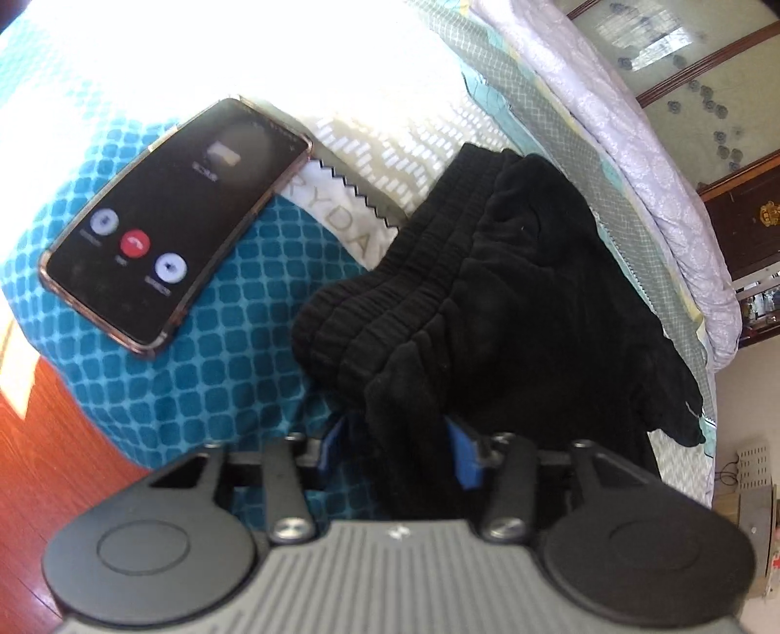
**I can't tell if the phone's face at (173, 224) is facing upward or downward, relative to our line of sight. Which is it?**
Upward

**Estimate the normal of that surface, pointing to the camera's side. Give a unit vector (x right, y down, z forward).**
[0.55, -0.34, -0.76]

